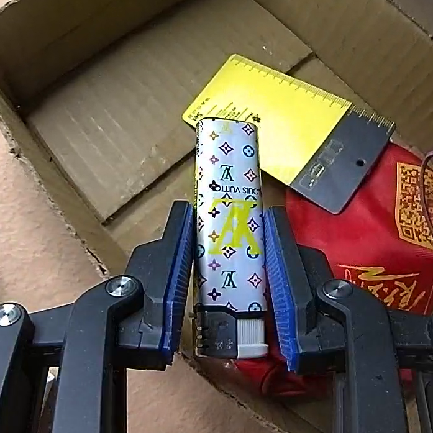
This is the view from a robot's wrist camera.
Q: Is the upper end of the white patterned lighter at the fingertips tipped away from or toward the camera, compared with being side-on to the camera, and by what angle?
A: 7° away from the camera
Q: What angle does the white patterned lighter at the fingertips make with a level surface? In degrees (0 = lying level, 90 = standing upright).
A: 2°
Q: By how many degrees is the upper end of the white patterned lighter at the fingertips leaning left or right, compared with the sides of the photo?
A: 0°
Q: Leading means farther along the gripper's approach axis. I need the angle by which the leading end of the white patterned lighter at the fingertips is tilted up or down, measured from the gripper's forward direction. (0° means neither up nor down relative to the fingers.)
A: 50° up
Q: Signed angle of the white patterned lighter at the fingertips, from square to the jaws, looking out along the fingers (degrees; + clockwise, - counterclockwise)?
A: 0
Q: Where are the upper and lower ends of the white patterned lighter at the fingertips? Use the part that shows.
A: x=228, y=114 and x=230, y=361
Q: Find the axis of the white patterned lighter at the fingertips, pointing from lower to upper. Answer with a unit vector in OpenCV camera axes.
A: [0.00, -0.99, 0.16]
